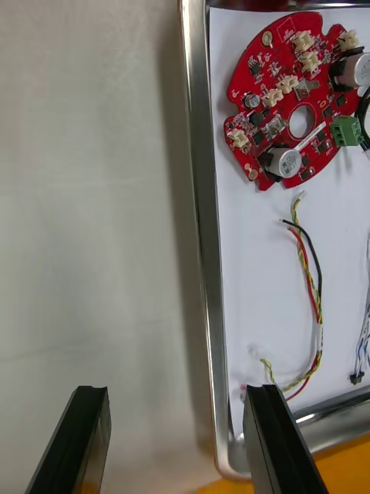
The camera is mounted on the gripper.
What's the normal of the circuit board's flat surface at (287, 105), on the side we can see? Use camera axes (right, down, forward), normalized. x=0.34, y=0.41, z=-0.85
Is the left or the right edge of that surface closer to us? left
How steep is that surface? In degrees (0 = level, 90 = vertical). 8 deg
